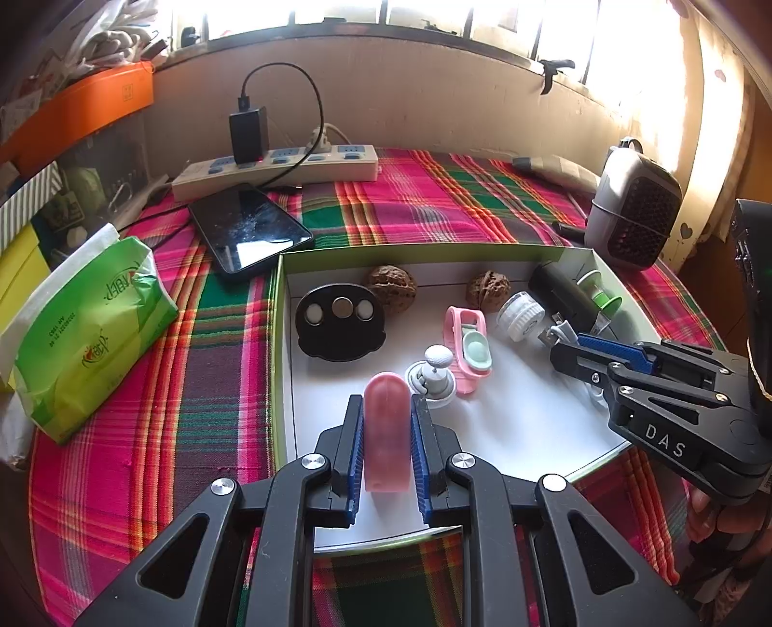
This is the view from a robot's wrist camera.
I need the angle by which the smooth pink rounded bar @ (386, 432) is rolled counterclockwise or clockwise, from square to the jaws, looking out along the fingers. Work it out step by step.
Ends: upper (385, 372); lower (387, 492)
Axis, lower to upper (right, down, forward): x=-0.01, y=-0.93, z=0.36
Fingers: x=-0.01, y=-0.22, z=0.98
Result: 1 degree CCW
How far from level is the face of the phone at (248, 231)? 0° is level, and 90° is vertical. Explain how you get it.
Normal (right, down, forward): x=0.09, y=-0.66, z=-0.74
Up: x=0.08, y=-0.67, z=-0.74
Result: 1 degree
